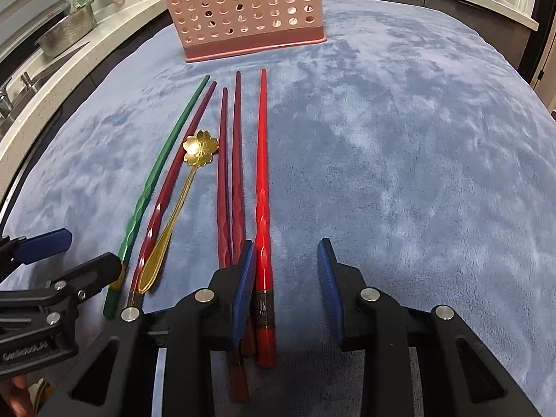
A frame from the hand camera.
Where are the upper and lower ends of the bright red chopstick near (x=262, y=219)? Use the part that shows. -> (x=263, y=69) and (x=267, y=367)
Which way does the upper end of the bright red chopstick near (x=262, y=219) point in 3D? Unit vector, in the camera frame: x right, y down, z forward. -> (-0.04, -0.87, 0.50)
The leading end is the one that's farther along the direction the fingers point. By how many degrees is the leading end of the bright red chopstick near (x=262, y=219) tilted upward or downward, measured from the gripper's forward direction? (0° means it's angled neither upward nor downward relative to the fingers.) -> 40 degrees upward
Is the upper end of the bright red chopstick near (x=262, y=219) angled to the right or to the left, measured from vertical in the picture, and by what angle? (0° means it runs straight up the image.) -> 1 degree to the left
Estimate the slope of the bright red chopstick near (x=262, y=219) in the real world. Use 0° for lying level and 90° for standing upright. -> 1 degree
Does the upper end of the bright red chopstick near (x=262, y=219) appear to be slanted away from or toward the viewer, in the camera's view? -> Away from the viewer
